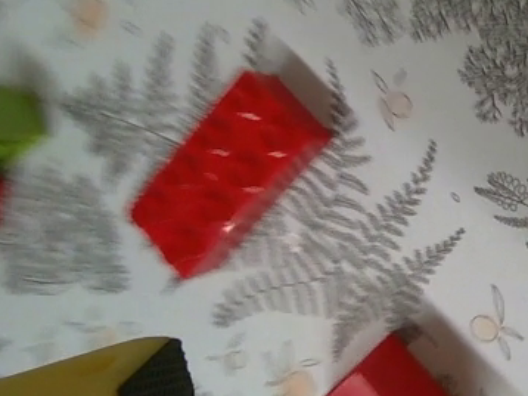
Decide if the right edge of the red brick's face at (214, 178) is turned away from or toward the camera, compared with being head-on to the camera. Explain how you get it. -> Normal (right, down, forward): x=-0.46, y=0.12, z=-0.88
Result: toward
